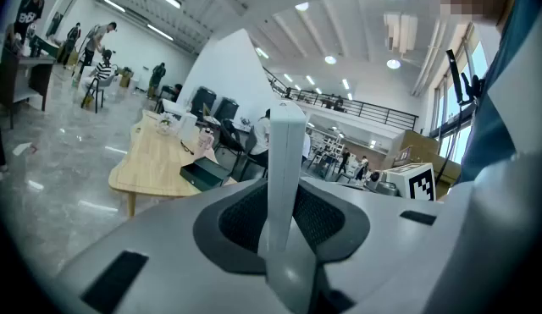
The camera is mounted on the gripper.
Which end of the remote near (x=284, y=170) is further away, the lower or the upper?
the lower end
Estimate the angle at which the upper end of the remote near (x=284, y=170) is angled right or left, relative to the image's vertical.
7° right
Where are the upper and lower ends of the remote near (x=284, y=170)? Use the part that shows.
(x=290, y=100) and (x=273, y=249)
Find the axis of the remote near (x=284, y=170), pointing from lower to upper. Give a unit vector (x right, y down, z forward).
[0.05, -0.85, -0.52]
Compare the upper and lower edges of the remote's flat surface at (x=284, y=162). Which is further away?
the lower edge
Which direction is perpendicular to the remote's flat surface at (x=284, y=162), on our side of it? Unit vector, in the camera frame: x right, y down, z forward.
[-0.03, 0.53, -0.85]
